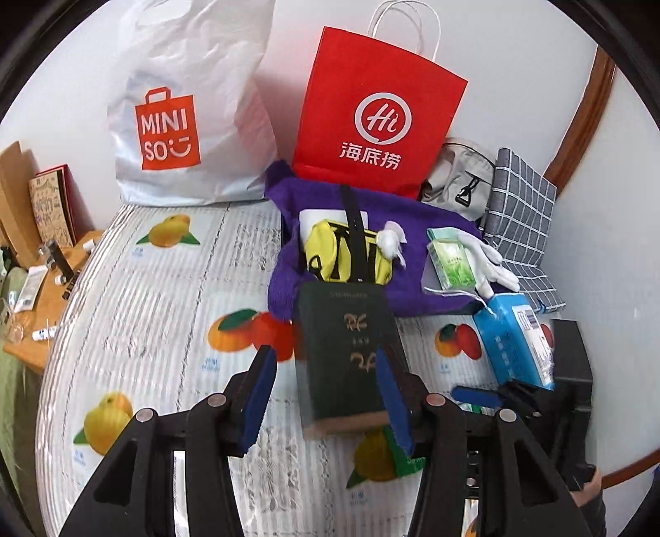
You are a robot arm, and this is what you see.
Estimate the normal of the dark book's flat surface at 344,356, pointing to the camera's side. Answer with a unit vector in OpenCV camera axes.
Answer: (0.22, -0.65, -0.73)
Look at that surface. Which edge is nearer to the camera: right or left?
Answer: the left edge
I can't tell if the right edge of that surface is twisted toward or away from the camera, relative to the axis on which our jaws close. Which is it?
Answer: away from the camera
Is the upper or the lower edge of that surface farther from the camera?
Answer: the upper edge
